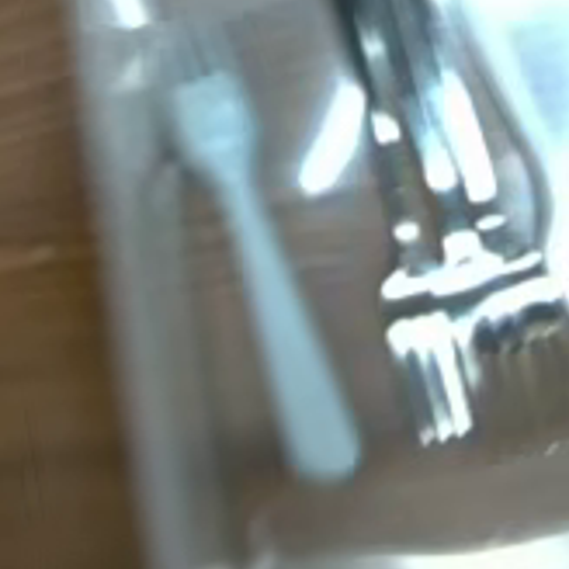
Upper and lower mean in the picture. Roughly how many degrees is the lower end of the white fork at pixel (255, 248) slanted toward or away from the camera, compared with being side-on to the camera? Away from the camera by 1°.
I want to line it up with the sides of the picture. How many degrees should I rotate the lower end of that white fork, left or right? Turn it left by 20°.
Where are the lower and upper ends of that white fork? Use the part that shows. (338, 480) and (177, 31)
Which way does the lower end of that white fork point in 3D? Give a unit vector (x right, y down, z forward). (0.34, 0.94, 0.06)
